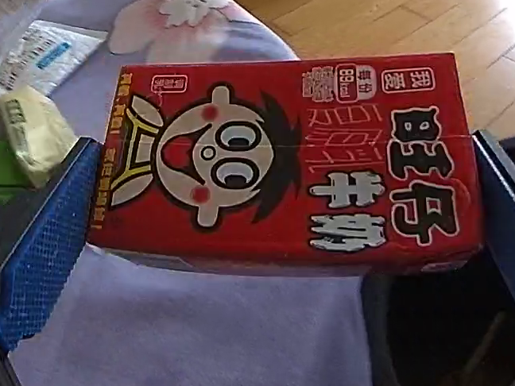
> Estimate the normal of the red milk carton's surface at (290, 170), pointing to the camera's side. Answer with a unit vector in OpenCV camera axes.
x=-0.17, y=-0.30, z=-0.94
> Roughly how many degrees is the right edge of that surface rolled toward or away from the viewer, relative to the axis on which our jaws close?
8° toward
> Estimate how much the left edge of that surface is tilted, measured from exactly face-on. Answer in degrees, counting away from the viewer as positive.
7
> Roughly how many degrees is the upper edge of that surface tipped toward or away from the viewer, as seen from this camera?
20° away
